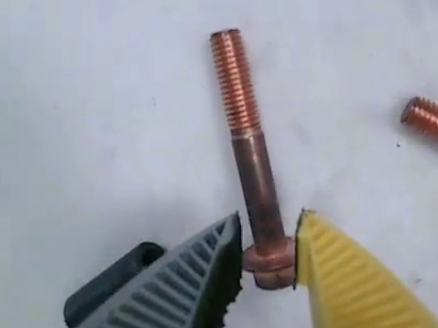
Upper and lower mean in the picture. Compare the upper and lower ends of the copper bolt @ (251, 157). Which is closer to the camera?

The upper end

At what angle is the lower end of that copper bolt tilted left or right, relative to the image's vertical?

12° right

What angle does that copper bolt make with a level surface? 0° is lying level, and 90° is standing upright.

6°

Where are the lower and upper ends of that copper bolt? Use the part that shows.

(280, 288) and (223, 30)

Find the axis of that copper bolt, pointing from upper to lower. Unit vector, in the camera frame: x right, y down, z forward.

x=0.22, y=0.95, z=0.22

